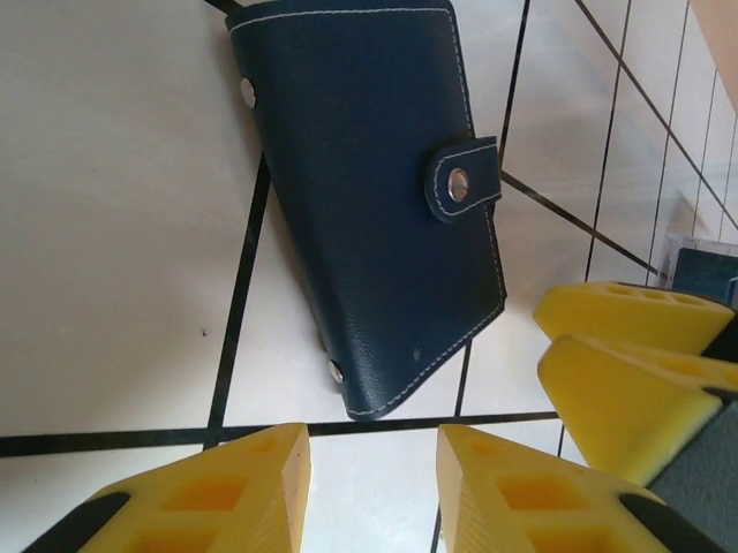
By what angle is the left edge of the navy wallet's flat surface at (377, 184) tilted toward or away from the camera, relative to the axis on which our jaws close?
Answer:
toward by 41°
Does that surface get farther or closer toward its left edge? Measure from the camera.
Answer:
closer
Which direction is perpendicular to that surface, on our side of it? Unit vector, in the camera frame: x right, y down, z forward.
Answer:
x=0.66, y=0.08, z=-0.75
